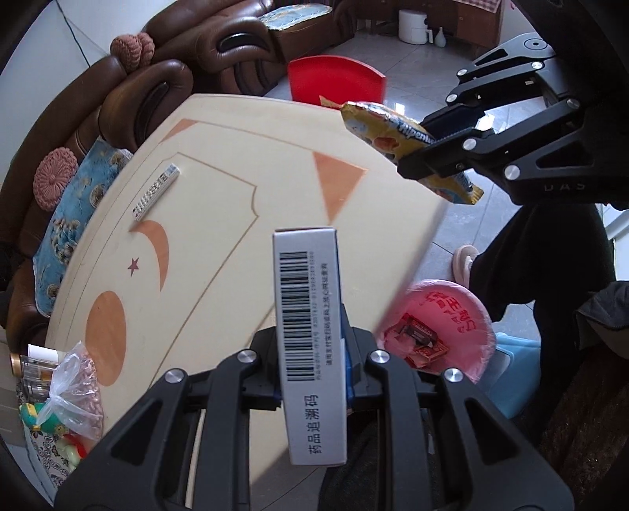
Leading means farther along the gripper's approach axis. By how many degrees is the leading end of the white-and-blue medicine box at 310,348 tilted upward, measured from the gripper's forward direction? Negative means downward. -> 66
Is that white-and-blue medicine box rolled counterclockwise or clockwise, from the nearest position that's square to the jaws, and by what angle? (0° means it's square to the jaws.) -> 5 degrees CCW
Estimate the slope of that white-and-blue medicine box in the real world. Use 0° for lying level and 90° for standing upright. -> 13 degrees
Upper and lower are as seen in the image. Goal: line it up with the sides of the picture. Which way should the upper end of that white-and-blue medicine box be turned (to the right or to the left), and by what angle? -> turn it 4 degrees right
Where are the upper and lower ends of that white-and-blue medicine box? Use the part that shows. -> 302,228 and 320,466
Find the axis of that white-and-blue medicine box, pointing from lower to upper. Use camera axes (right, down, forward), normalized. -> x=-0.07, y=-0.99, z=0.14
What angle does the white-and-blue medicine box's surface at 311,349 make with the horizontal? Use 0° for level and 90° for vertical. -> 16 degrees
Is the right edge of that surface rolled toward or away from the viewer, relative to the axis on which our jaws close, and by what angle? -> 2 degrees toward
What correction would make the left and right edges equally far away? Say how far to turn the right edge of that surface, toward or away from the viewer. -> turn it 2 degrees away from the viewer
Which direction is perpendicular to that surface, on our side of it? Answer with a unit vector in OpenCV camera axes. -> x=-0.02, y=-0.14, z=-0.99
